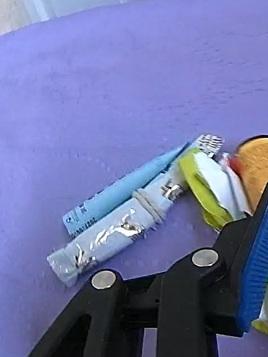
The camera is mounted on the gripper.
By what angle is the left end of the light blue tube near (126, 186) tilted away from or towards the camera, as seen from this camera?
away by 5°
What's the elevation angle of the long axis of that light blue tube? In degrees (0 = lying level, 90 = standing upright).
2°
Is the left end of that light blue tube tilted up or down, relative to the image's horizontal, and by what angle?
down by 35°
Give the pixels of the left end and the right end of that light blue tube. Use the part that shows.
(66, 230) and (189, 143)
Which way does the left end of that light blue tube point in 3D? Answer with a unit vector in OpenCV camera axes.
(-0.83, 0.55, 0.06)
